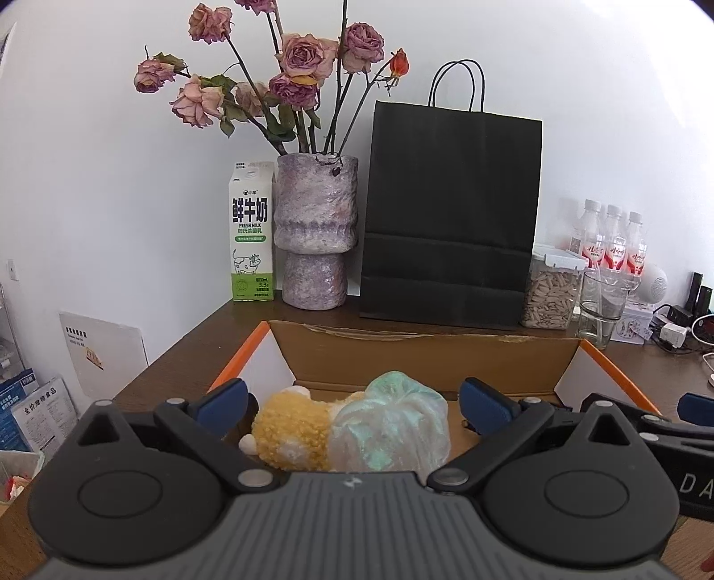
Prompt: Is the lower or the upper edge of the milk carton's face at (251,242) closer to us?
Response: upper

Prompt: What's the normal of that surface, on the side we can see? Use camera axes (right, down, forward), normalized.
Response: [0.14, 0.30, -0.95]

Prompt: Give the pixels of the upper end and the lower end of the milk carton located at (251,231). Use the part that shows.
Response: (250,162) and (254,301)

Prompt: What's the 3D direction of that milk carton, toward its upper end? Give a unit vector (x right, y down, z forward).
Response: [0.03, -0.96, -0.29]

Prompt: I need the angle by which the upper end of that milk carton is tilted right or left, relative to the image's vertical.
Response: left by 2 degrees

